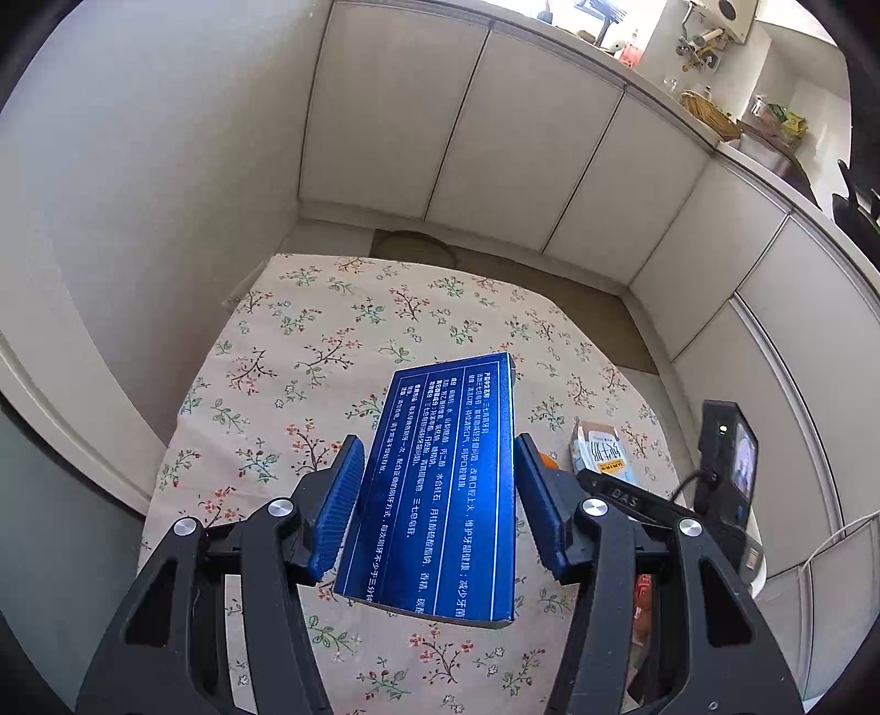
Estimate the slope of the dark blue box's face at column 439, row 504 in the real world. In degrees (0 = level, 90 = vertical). 40 deg
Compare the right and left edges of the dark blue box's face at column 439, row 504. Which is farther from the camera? left
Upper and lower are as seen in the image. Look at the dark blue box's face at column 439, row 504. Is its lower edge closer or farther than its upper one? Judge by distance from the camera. closer
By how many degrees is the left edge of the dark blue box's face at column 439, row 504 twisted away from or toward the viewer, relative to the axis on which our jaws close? 21 deg away
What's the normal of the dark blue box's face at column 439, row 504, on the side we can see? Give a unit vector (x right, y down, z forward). (-0.35, -0.78, -0.52)
